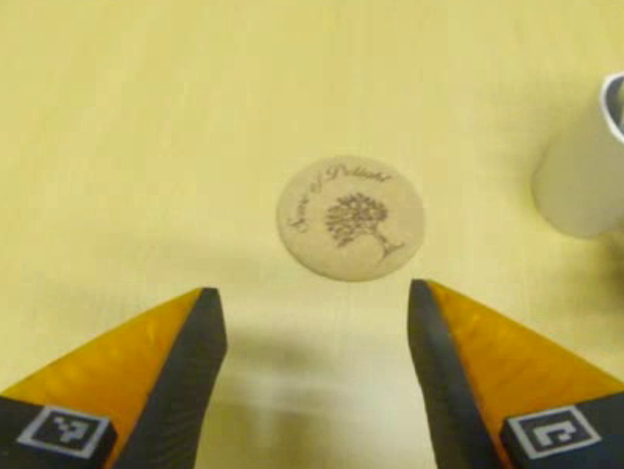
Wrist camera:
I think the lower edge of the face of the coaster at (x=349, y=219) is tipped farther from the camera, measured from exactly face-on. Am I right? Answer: no
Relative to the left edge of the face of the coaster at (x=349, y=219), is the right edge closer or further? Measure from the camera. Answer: further
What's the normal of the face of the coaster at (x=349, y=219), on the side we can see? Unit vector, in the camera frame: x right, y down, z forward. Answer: [0.09, -0.39, -0.92]
